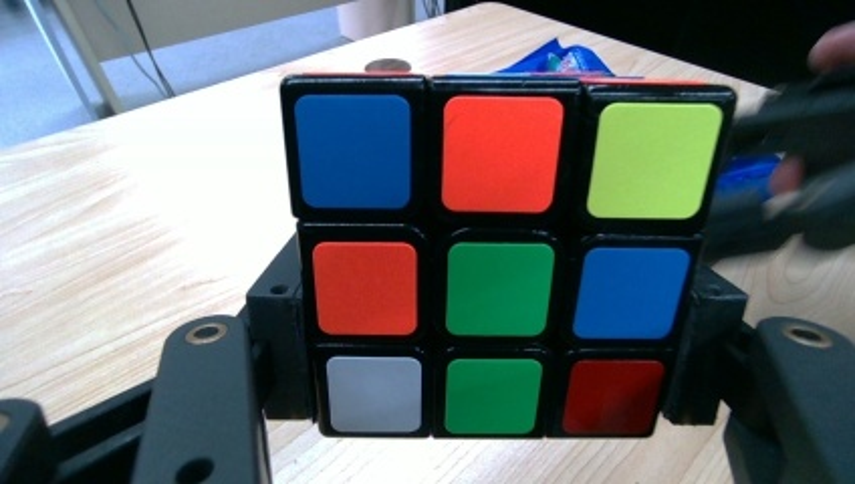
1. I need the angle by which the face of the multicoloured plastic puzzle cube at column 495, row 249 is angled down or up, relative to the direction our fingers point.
1° down
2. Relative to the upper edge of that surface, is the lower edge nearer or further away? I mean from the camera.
Further away
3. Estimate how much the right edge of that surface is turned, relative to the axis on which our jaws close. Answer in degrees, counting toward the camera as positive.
3
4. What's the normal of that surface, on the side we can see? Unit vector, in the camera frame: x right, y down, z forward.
[-0.06, 0.32, -0.95]
